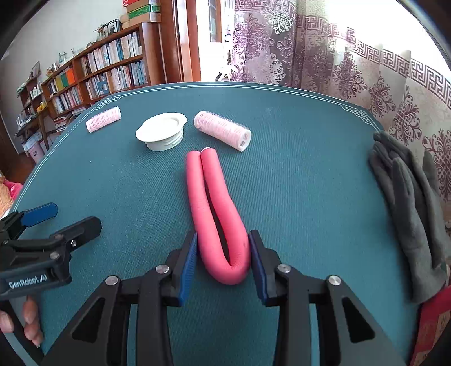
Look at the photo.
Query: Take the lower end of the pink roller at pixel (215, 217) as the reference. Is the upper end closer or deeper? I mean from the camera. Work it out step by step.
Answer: Ends: upper (198, 149); lower (234, 284)
Axis, lower to upper (right, down, forward): (-0.26, -0.76, 0.60)
Result: Deeper
